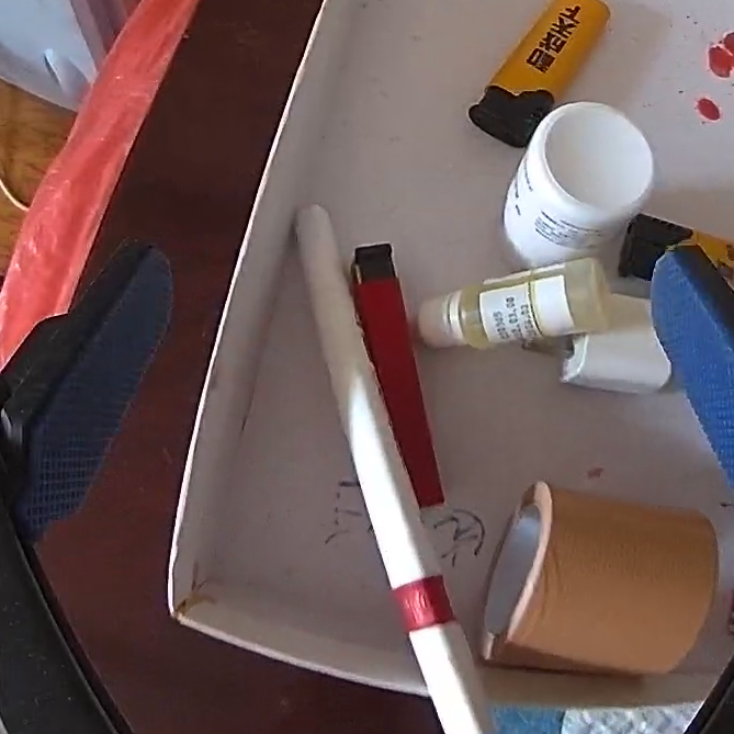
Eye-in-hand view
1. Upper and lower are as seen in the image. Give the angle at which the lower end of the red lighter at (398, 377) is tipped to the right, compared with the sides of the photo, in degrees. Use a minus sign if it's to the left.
15
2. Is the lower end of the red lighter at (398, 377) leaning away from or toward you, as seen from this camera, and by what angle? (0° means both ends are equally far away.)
3 degrees toward me
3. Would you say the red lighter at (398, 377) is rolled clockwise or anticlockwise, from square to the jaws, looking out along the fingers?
Anticlockwise
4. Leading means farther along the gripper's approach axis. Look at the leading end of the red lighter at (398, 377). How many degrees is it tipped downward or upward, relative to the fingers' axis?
47 degrees upward
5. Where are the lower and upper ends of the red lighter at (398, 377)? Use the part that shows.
(434, 506) and (364, 246)
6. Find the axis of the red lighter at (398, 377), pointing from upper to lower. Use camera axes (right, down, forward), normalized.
x=0.24, y=0.97, z=-0.08
